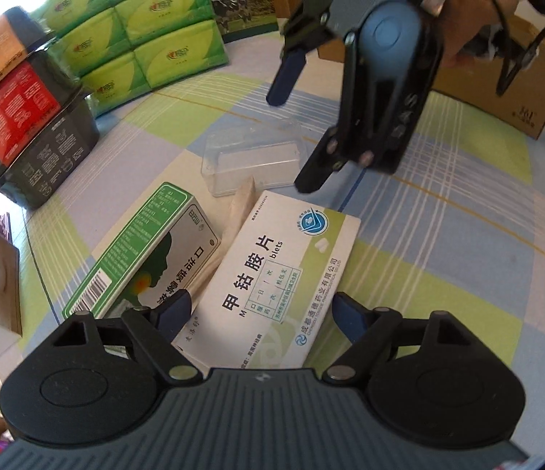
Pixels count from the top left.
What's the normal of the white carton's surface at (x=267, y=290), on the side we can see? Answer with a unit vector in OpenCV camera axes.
x=-0.08, y=-0.46, z=-0.88

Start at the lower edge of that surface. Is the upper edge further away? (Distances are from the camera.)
Yes

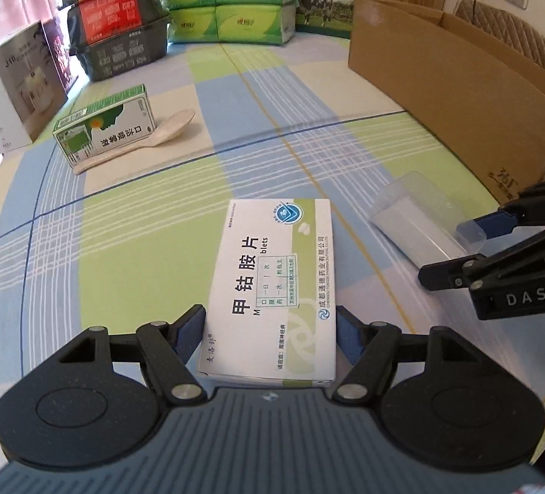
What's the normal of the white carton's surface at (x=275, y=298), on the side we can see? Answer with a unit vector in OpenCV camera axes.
x=-0.07, y=-0.57, z=-0.82

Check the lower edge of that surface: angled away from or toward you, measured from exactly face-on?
Toward

